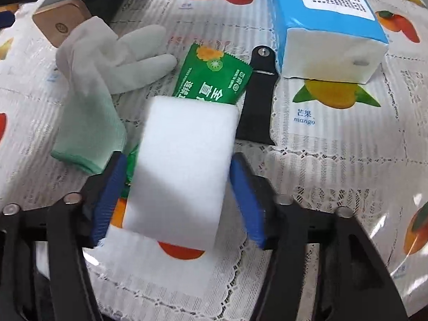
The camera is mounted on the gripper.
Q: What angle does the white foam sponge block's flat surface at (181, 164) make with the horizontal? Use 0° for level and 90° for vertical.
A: 11°.
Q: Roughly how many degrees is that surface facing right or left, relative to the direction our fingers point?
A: 9° left.
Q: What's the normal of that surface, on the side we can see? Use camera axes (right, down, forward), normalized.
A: [0.03, -0.09, -1.00]
